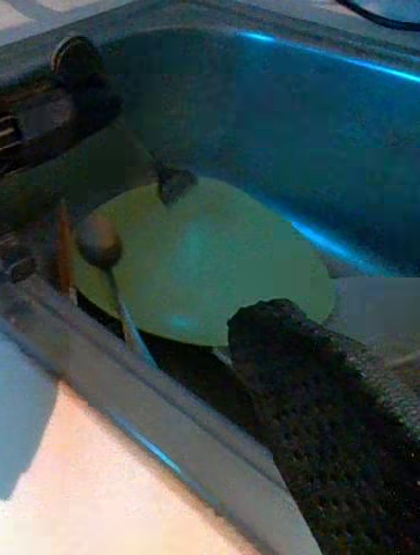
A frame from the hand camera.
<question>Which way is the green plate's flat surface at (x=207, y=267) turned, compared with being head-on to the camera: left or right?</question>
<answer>right</answer>
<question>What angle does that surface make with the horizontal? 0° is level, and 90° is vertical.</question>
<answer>2 degrees</answer>
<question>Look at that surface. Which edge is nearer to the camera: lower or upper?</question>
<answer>the lower edge</answer>
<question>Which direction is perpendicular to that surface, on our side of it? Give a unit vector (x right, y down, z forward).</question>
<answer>x=0.22, y=-0.66, z=-0.72</answer>
